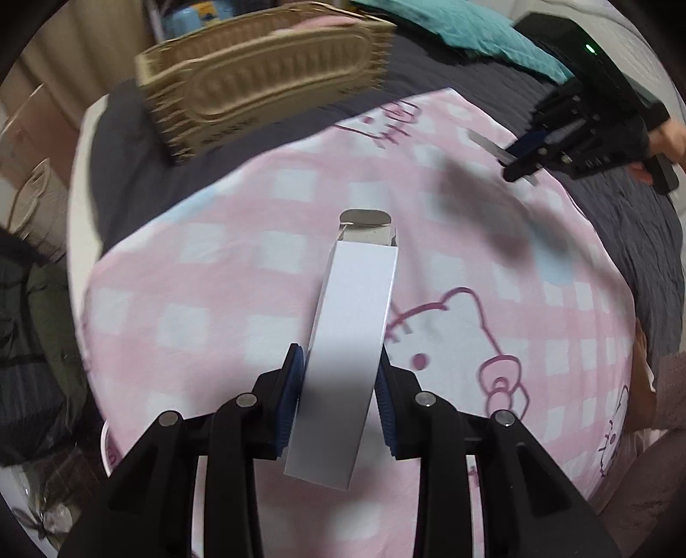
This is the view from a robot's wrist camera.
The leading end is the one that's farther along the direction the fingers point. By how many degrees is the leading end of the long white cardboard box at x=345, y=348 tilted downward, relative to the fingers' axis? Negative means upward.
-58
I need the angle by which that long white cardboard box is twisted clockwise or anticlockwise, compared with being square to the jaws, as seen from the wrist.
14 deg clockwise
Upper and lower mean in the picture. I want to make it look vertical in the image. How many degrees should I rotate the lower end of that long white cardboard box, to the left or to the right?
Turn it 12 deg to the right
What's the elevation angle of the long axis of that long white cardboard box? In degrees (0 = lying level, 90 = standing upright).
2 deg
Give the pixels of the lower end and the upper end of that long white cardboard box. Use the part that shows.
x=314, y=484 and x=373, y=210
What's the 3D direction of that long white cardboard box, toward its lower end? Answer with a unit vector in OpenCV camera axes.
(-0.21, 0.93, -0.31)
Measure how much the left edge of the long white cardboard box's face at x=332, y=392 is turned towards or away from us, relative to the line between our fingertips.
5 deg away from us
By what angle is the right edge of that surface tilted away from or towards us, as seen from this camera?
6 deg towards us
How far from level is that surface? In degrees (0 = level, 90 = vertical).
8 deg
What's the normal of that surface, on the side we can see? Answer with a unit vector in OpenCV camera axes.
(-0.06, -0.34, -0.94)
